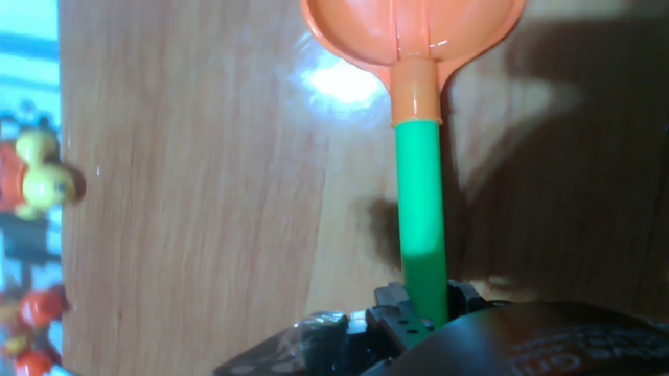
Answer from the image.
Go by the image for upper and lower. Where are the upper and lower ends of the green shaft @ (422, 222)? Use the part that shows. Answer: (416, 120) and (429, 327)
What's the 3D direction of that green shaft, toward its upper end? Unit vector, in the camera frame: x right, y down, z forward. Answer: [-0.03, -0.99, 0.15]
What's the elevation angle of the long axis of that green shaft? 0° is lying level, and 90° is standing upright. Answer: 21 degrees
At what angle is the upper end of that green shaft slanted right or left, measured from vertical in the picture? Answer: 4 degrees left
